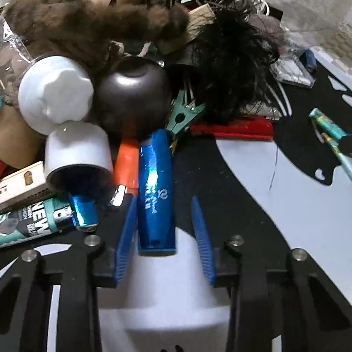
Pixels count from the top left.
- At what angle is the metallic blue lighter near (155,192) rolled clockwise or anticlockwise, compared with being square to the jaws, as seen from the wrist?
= Anticlockwise by 1°.
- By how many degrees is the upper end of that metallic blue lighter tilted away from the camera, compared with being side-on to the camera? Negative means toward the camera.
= 18
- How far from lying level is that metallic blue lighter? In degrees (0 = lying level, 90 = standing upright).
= 6°.
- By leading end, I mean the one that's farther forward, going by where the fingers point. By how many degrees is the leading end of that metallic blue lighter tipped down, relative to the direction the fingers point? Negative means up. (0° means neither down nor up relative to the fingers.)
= -46
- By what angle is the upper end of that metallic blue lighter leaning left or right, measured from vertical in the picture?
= 0°.
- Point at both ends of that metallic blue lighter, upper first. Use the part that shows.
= (156,129) and (156,255)
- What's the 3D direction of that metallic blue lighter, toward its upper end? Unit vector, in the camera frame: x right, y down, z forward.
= x=-0.04, y=-0.93, z=0.35
